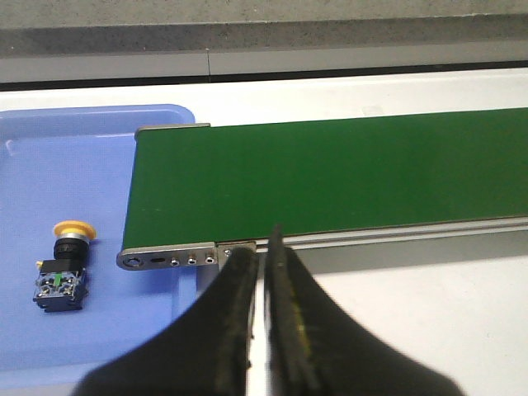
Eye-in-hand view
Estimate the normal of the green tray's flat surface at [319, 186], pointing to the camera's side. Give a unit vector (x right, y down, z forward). x=0.02, y=-0.64, z=-0.77
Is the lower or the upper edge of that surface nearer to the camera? The lower edge.
